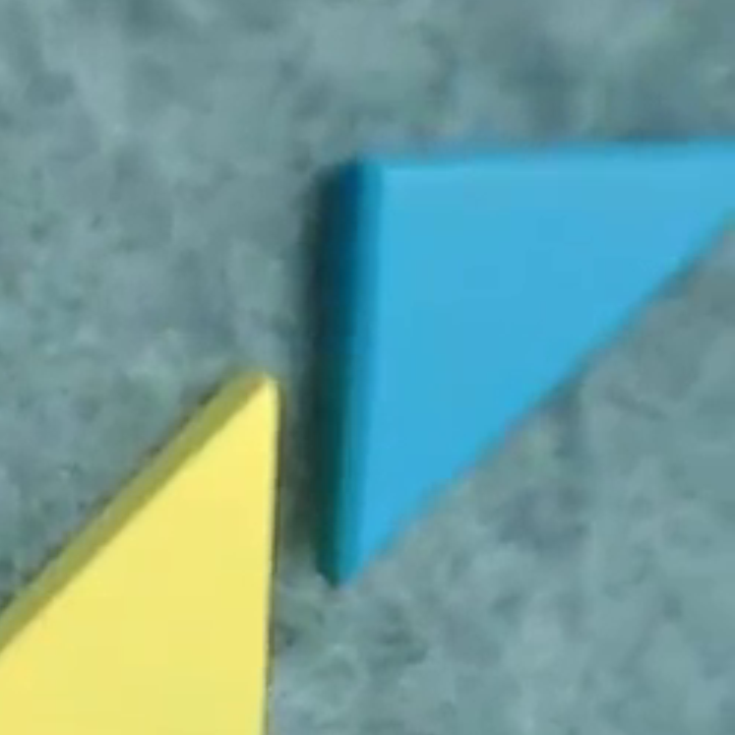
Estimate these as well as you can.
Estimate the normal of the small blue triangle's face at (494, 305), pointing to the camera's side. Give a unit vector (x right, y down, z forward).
[0.34, 0.15, -0.93]
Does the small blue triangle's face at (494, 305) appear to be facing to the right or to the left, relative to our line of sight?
right
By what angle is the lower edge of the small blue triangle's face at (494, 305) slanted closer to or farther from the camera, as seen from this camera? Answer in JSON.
{"direction": "farther", "degrees": 7}
